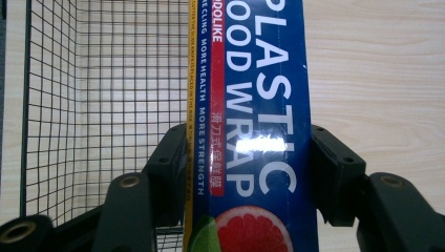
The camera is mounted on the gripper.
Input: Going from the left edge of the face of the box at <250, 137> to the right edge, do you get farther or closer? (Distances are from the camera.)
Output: farther
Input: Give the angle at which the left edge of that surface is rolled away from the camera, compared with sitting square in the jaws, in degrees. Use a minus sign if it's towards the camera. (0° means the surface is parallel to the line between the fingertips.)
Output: -11
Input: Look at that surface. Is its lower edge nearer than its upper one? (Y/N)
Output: Y
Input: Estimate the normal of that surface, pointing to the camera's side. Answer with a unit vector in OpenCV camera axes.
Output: x=0.18, y=-0.21, z=-0.96
